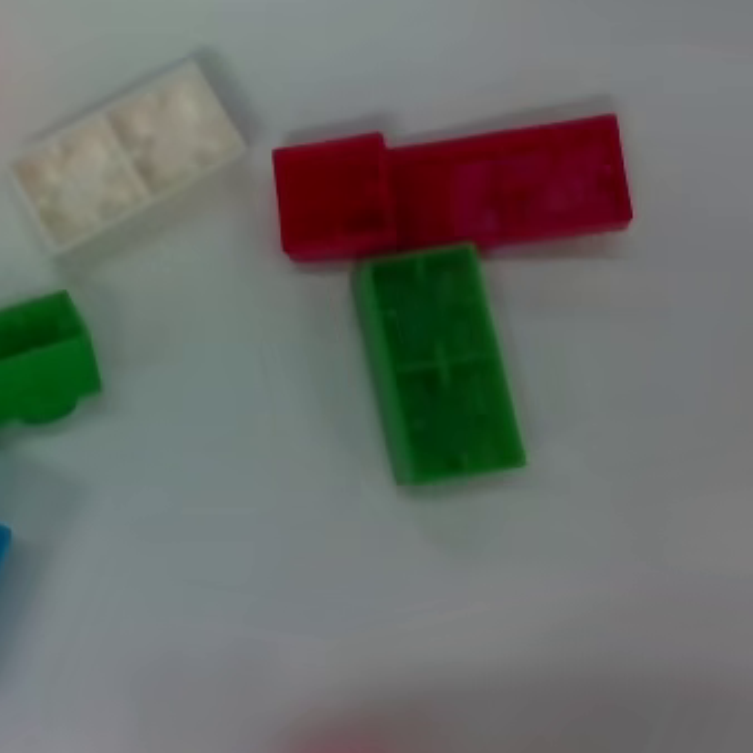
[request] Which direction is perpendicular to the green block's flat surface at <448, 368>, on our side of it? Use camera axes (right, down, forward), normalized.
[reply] x=0.20, y=-0.10, z=-0.98
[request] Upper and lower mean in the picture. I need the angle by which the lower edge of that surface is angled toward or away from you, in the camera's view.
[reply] Toward by 6 deg.
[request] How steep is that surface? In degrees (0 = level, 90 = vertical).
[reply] 3 deg.
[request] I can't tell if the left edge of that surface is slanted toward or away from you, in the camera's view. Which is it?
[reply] Toward.
